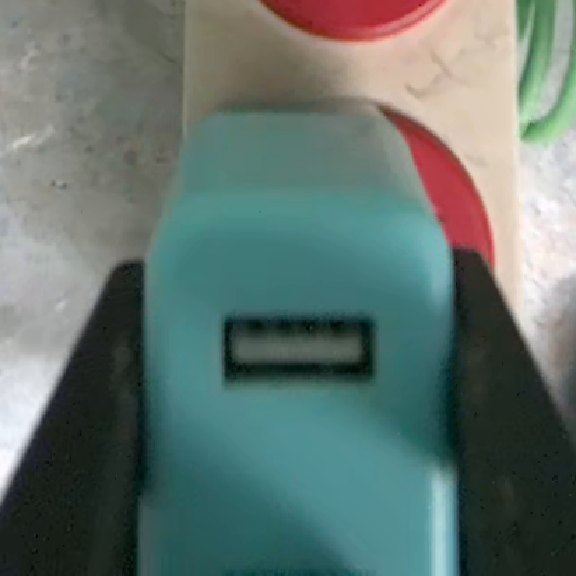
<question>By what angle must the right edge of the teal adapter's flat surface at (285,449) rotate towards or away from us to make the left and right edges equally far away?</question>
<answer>Turn it towards us by 3°.</answer>
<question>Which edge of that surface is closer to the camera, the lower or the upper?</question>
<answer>The upper edge.</answer>
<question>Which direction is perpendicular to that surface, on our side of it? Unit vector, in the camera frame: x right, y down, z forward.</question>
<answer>(0.04, 0.25, -0.97)</answer>
